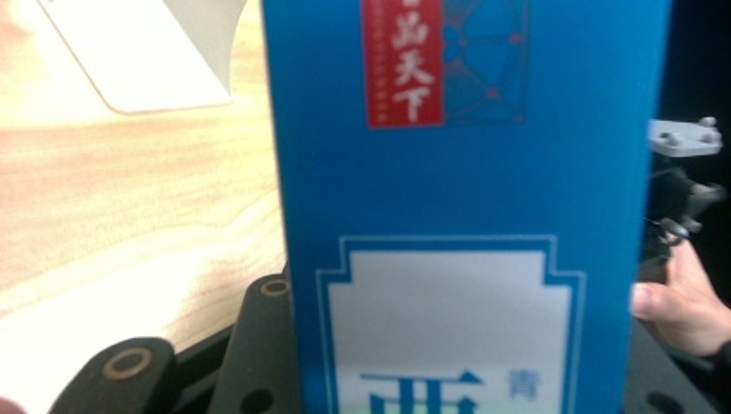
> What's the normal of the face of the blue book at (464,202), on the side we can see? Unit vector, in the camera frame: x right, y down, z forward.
x=-0.13, y=0.23, z=-0.96
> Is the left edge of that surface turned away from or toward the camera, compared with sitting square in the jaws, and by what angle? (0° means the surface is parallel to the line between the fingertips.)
8 degrees away from the camera
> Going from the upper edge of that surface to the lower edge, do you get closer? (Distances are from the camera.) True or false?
false
